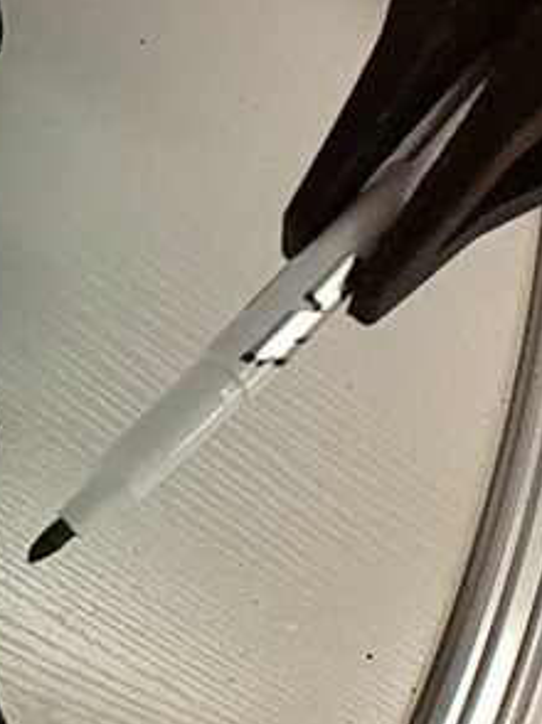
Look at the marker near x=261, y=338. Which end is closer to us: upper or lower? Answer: the lower end
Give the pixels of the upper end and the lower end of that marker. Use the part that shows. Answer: x=467, y=90 and x=31, y=563
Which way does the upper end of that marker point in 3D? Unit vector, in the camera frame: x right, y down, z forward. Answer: (0.65, -0.69, 0.31)
